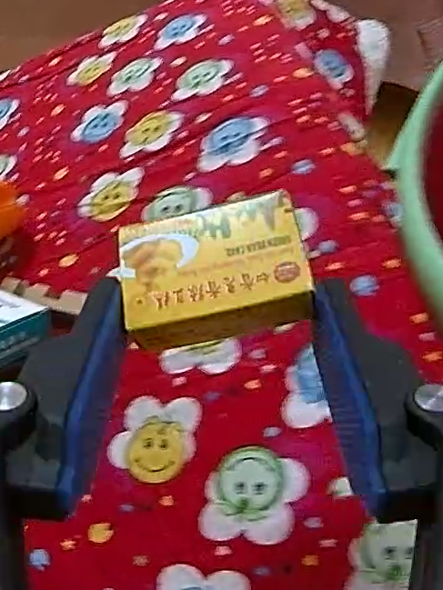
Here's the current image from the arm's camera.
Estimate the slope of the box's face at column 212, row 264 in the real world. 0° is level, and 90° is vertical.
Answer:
16°
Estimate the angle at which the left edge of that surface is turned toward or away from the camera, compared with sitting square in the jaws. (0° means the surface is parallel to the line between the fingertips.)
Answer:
8° away
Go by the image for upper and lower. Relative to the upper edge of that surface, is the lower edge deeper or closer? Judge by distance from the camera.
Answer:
closer
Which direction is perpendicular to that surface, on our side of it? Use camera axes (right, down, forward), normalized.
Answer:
x=-0.12, y=-0.36, z=-0.93
